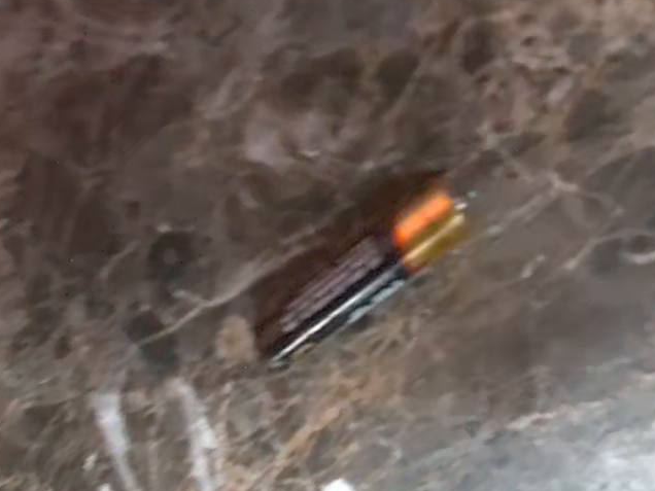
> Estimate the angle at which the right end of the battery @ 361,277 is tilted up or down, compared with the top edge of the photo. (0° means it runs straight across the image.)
Up by 37°
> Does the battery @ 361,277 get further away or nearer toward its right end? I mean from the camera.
Nearer
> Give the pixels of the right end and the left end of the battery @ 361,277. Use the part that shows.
461,202 and 262,353
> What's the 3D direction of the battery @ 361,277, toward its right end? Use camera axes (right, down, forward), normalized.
(0.78, -0.57, -0.24)
